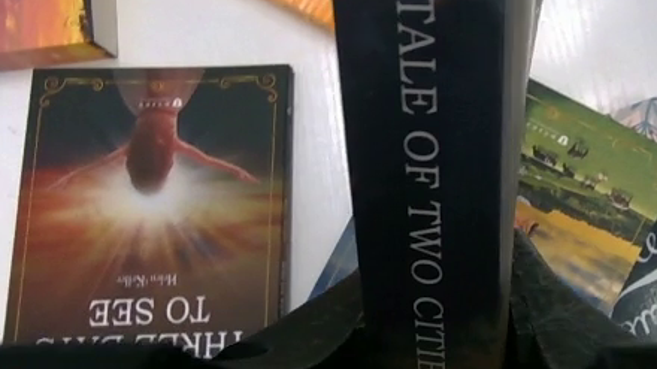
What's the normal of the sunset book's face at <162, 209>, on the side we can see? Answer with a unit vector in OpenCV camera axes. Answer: [-0.21, -0.21, -0.96]
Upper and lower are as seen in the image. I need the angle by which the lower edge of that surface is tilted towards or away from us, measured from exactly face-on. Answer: 11 deg towards
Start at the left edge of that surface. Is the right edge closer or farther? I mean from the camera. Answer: closer
